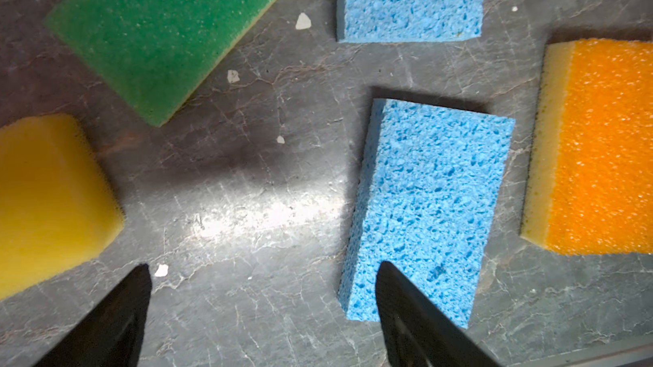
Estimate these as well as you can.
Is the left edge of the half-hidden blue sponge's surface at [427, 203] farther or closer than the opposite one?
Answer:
closer
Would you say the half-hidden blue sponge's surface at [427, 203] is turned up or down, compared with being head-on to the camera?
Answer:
down
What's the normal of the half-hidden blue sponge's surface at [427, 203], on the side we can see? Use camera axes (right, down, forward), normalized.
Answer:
x=0.28, y=0.31, z=-0.91
